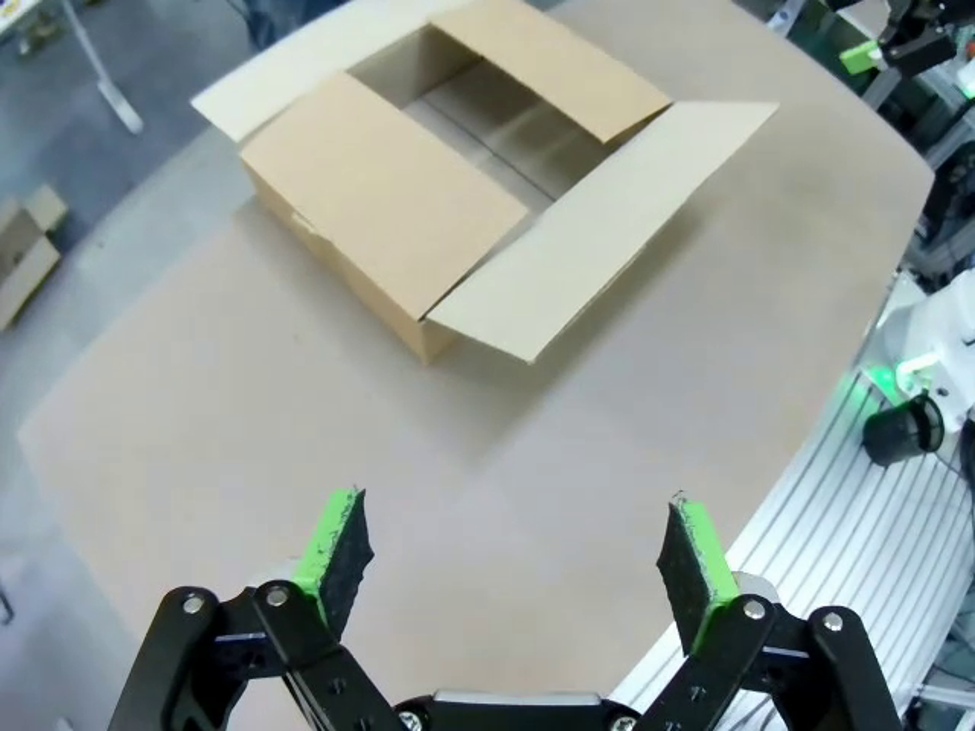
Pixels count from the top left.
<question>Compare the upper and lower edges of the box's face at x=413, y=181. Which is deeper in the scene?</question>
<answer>The upper edge.</answer>
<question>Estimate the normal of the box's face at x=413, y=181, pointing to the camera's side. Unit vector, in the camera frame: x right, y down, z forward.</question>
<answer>x=0.01, y=-0.30, z=-0.96</answer>
